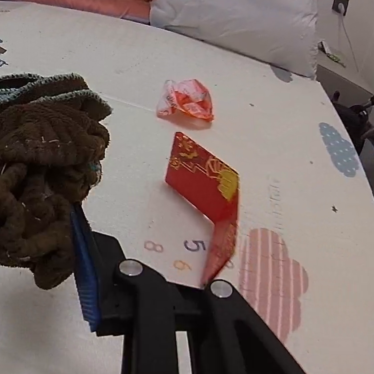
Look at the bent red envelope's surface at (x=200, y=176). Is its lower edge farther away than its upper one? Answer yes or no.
Yes
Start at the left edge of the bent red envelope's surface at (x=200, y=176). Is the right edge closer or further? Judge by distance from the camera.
Closer
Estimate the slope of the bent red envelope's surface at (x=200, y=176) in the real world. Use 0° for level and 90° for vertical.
83°
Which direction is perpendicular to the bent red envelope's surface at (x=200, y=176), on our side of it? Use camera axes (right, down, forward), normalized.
[-0.61, 0.52, -0.59]
